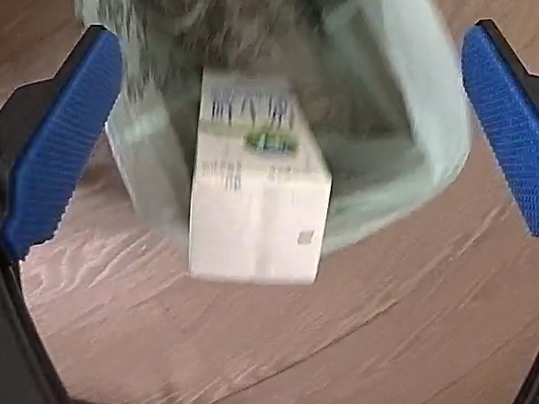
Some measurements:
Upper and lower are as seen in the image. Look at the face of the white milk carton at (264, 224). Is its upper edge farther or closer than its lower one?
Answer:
closer
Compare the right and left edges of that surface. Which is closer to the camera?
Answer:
left
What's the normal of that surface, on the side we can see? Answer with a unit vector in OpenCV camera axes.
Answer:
[0.14, 0.48, -0.87]
